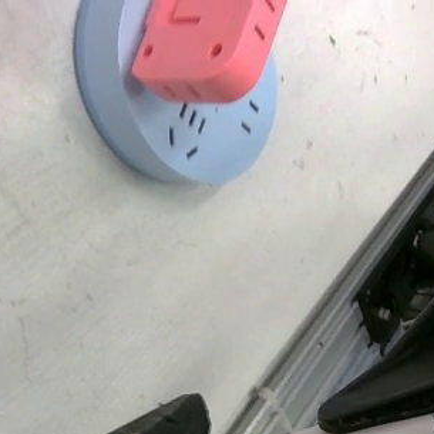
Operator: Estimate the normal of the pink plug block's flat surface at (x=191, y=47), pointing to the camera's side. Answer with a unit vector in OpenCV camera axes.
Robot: (-0.59, -0.39, -0.71)
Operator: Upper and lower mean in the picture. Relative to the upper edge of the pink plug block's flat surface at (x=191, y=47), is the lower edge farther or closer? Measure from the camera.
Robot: closer
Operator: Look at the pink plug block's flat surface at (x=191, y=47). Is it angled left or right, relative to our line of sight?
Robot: left
